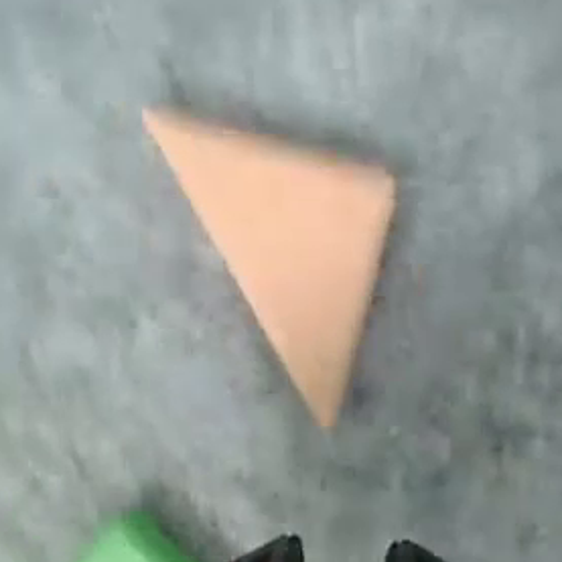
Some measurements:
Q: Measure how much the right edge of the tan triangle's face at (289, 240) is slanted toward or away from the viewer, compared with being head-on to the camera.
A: 9° toward
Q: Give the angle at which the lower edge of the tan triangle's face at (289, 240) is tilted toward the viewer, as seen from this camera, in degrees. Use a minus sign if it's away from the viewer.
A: 0
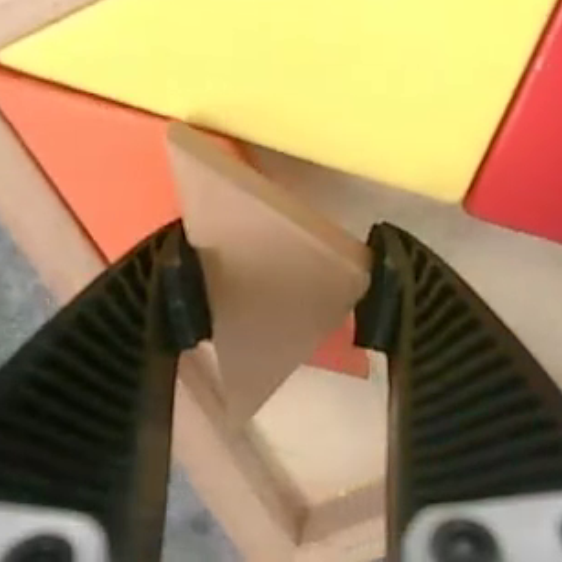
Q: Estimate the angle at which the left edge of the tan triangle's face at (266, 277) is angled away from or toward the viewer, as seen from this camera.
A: 12° away
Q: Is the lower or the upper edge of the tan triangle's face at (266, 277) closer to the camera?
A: Upper
